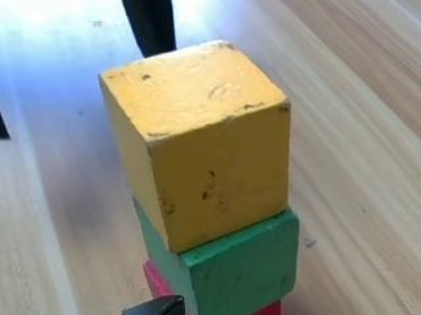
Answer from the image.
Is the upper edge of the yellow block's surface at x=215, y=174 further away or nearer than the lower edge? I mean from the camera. nearer
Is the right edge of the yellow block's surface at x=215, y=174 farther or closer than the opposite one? farther
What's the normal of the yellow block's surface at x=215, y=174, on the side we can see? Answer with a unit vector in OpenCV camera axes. x=0.41, y=0.49, z=-0.77
